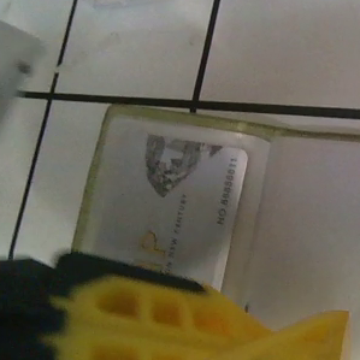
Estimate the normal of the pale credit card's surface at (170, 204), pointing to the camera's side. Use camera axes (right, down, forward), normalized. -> x=-0.66, y=-0.19, z=-0.73
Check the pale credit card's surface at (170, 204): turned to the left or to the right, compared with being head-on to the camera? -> Left.
